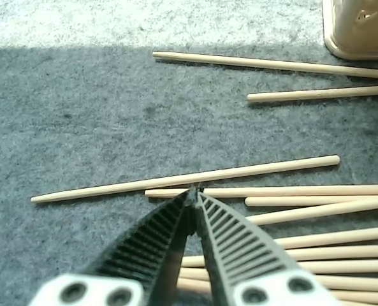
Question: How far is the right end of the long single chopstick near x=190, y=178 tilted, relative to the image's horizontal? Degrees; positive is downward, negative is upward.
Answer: -8

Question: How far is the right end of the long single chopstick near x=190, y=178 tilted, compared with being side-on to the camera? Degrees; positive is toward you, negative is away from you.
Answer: 11

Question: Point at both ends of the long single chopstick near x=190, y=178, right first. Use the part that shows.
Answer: x=339, y=158 and x=30, y=200

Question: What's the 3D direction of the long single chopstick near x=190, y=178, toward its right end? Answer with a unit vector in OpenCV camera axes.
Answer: x=0.98, y=-0.14, z=-0.14

